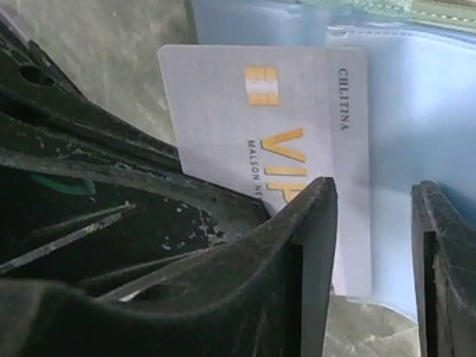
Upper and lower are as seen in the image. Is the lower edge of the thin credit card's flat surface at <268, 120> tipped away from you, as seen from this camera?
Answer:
yes
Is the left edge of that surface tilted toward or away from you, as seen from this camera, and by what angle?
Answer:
away from me by 10 deg
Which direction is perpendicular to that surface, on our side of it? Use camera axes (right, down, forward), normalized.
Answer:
[-0.20, 0.53, -0.82]
